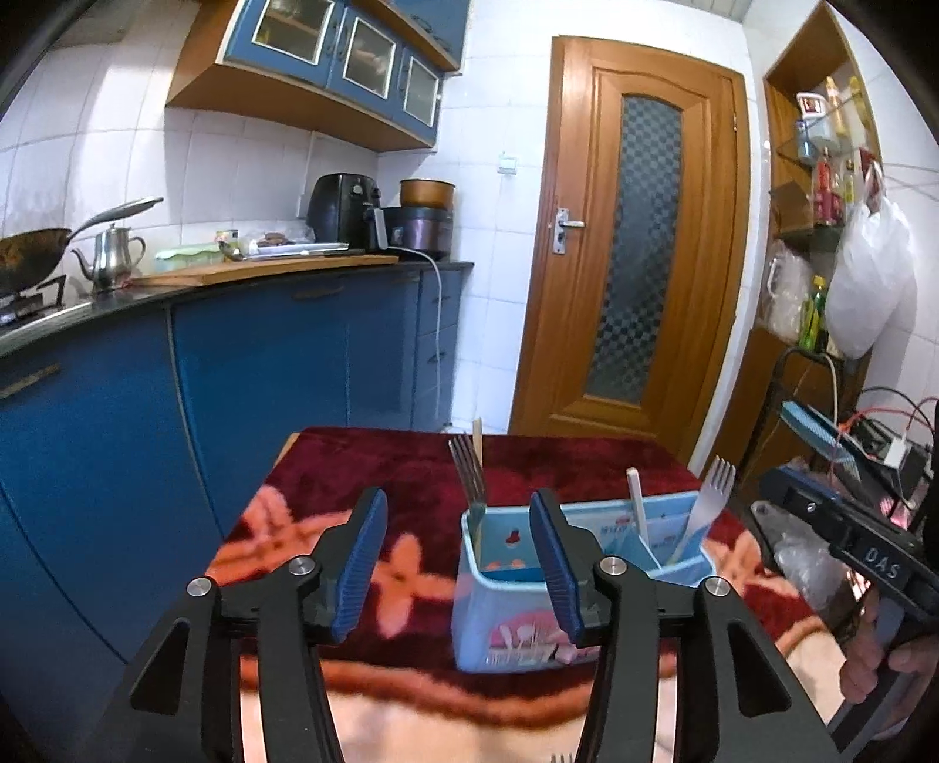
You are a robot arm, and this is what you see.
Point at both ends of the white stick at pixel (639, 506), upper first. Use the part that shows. (631, 467) and (645, 546)
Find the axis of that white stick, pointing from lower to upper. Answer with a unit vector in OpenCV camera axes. (-0.34, -0.94, -0.05)
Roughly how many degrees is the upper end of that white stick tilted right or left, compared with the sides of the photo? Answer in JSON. {"direction": "left", "degrees": 11}
